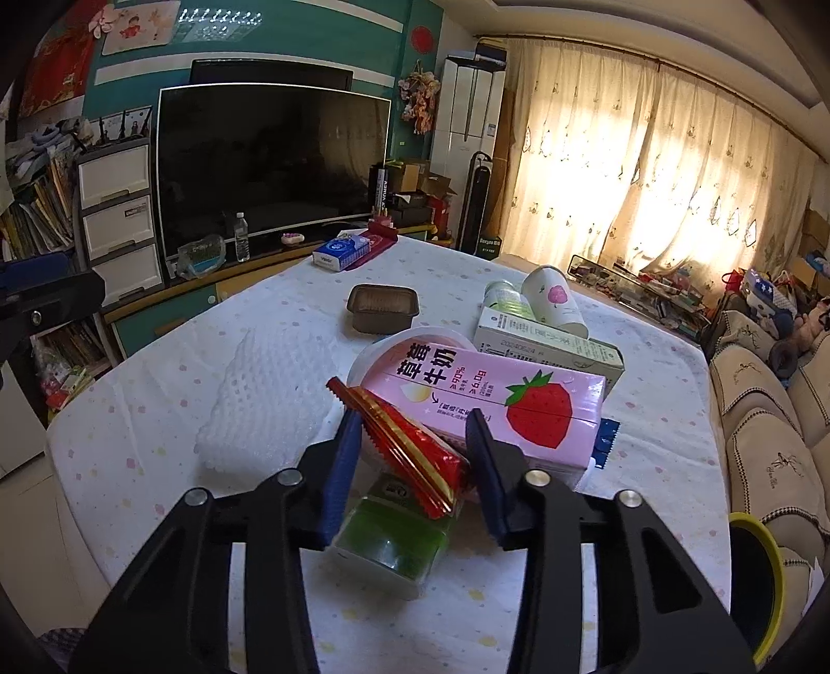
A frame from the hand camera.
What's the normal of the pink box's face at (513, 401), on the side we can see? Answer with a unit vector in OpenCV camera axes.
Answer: (-0.32, -0.64, -0.70)
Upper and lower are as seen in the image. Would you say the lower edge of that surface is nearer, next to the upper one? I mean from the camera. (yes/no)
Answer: yes
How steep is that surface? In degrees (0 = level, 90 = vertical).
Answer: 28 degrees
